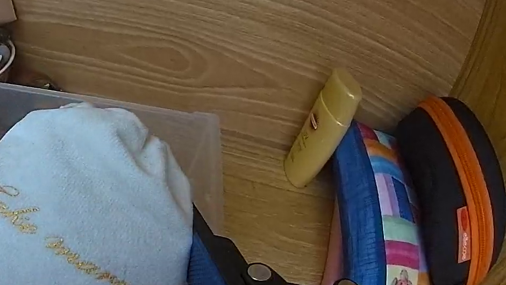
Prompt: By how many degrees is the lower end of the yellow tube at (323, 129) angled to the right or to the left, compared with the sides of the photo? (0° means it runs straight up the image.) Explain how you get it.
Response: Ends: lower (291, 184); upper (351, 72)
Result: left by 28°

